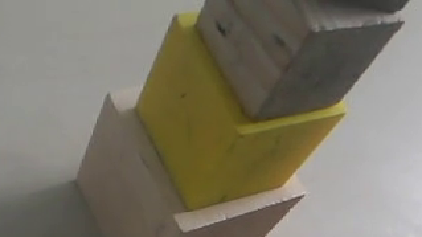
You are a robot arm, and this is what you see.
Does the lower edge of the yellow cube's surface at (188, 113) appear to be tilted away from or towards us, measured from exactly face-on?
Away.

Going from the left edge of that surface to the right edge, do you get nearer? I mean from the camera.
Yes.

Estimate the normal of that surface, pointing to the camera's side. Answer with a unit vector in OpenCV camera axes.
(-0.79, 0.14, -0.59)

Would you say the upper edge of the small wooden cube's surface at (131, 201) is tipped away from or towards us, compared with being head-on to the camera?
Towards.

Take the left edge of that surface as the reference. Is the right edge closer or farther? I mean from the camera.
Closer.

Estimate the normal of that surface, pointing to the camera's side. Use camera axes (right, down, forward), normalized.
(-0.81, 0.16, -0.57)

